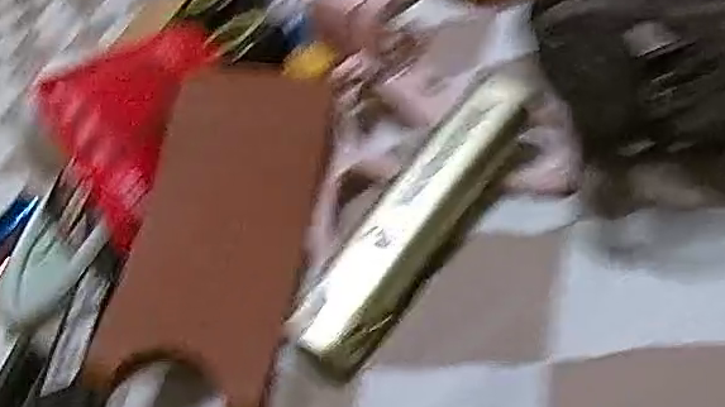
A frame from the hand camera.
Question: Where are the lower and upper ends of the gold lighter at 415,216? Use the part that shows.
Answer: 314,362 and 524,76

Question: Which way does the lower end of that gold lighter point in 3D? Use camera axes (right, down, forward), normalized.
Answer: (-0.57, 0.74, -0.36)

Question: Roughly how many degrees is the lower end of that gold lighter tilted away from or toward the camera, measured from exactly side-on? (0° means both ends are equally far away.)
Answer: toward by 24°

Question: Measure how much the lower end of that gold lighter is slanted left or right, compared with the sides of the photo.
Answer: left by 36°

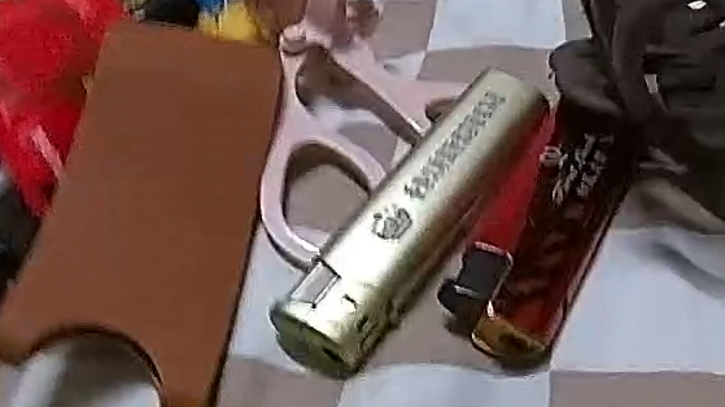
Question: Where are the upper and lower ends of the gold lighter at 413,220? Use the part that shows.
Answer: 523,75 and 306,368

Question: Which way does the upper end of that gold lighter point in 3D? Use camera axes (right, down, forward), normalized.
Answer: (0.53, -0.69, 0.49)

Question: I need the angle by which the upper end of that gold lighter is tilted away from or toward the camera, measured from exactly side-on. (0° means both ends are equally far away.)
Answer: away by 32°

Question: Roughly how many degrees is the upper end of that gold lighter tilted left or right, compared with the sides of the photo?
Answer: right by 36°

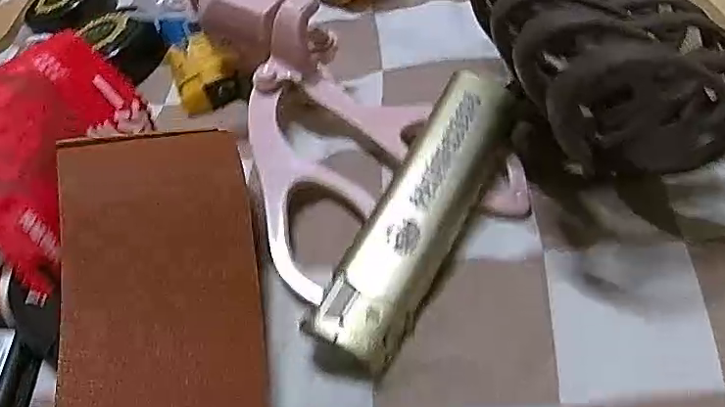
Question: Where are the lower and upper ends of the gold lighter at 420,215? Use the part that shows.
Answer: 338,359 and 493,68

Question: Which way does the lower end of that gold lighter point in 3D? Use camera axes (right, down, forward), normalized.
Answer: (-0.46, 0.76, -0.46)

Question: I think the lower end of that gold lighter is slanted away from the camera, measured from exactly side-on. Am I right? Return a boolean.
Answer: false

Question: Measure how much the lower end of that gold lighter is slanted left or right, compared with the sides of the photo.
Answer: left by 28°

